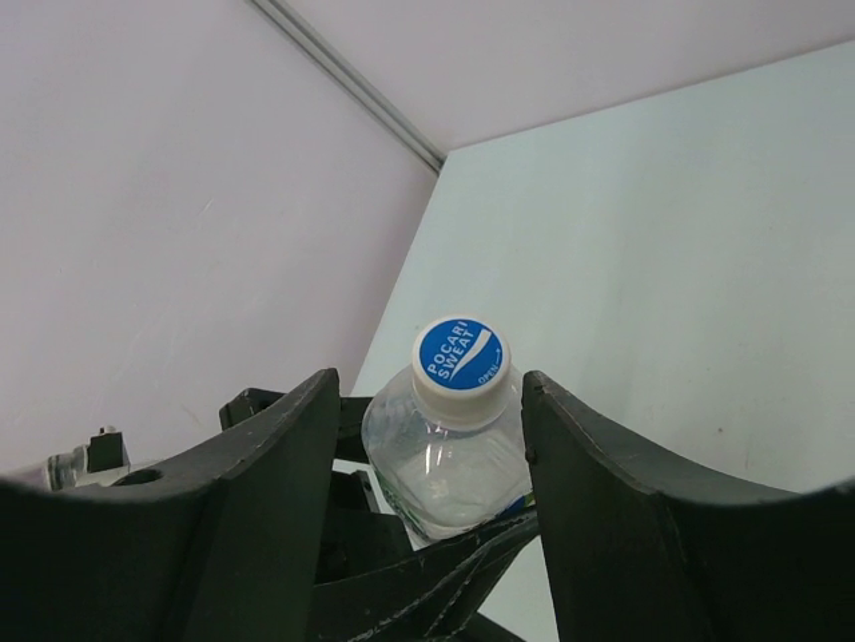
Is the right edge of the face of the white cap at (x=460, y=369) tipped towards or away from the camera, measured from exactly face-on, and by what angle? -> 3° towards.
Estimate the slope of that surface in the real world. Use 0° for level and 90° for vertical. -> 37°.
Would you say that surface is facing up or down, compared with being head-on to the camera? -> Up.
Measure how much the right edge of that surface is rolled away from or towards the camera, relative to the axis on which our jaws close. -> 5° towards.
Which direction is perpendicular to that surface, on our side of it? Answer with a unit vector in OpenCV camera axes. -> (-0.11, -0.41, -0.90)
